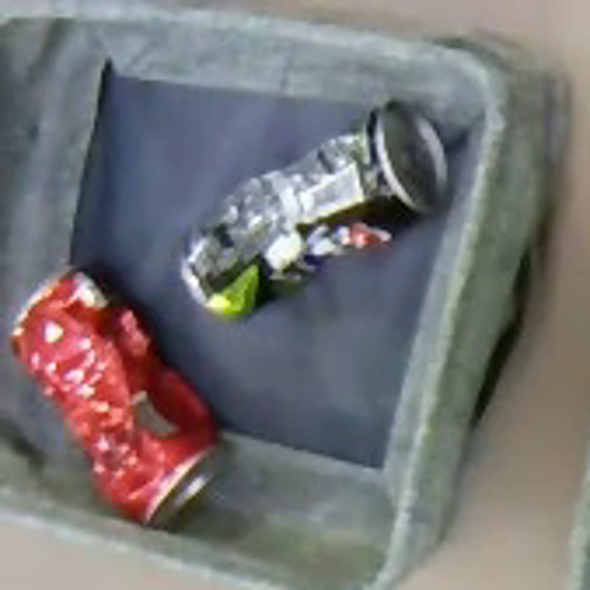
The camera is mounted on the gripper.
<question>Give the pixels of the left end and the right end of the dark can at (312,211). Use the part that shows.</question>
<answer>(187,284) and (442,145)</answer>
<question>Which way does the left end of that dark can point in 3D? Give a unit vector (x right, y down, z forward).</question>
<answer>x=-0.77, y=0.36, z=0.53</answer>
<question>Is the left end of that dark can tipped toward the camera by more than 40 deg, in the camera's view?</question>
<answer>no</answer>
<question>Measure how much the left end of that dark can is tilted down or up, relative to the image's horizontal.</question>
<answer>29 deg down</answer>
